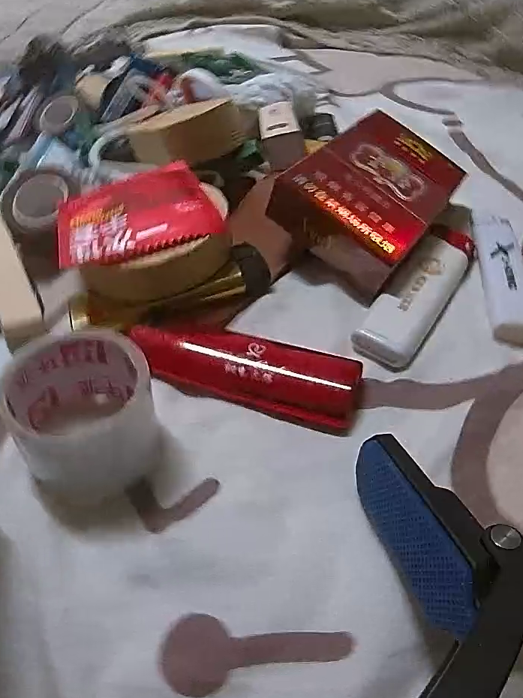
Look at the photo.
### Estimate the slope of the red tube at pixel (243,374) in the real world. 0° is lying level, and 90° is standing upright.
2 degrees

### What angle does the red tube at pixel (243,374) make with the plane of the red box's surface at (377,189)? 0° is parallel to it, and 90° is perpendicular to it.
22 degrees

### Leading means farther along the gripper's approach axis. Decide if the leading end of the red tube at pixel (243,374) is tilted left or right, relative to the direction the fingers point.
Left

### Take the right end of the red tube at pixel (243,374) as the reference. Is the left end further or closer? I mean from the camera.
Further

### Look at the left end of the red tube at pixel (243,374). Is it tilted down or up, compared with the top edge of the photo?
Up

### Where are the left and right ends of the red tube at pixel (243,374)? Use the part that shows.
(124,341) and (361,404)

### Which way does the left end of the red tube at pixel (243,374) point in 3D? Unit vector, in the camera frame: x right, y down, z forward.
x=-0.93, y=-0.22, z=0.30

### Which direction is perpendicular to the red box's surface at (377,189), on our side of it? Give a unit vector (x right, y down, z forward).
x=0.22, y=-0.43, z=-0.88

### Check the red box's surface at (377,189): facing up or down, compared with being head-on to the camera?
Up

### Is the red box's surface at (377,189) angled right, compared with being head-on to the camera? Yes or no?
Yes

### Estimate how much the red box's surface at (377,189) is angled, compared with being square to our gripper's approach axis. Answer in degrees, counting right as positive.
3

